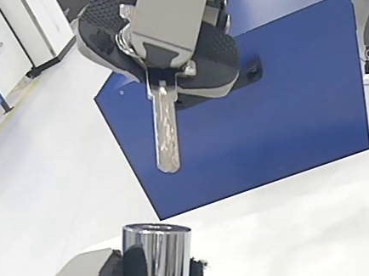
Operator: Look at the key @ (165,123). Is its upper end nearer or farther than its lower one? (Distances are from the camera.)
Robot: farther
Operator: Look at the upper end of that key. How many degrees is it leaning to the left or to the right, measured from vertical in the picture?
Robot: left by 3°
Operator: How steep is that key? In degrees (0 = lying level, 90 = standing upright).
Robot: 39°
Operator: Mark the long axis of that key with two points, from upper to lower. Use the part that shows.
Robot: (163,69) and (168,173)
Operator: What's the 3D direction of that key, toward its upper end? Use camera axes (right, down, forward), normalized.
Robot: [-0.06, -0.89, 0.44]
